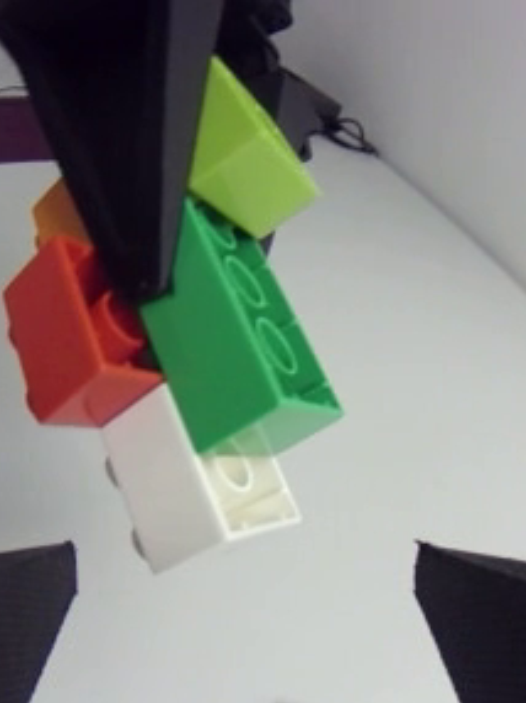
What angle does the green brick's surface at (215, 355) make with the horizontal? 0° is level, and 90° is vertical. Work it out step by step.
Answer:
Normal (right, down, forward): (-0.37, -0.21, -0.91)
Up: (0.31, -0.72, -0.62)
Result: 54 degrees
